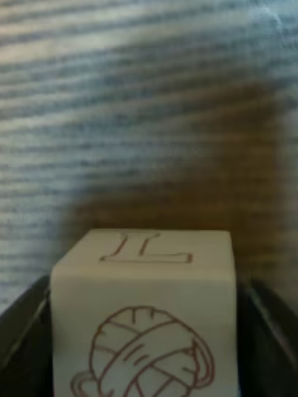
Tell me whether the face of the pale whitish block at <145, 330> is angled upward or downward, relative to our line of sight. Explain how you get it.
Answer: Normal (right, down, forward): [-0.07, 0.15, -0.99]
Result: Downward
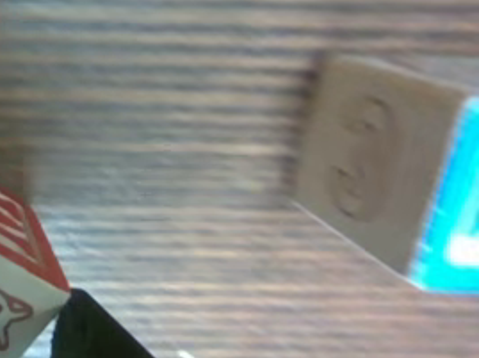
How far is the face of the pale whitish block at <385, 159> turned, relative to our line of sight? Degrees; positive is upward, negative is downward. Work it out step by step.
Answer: Normal (right, down, forward): [-0.87, -0.01, -0.50]
Result: 1
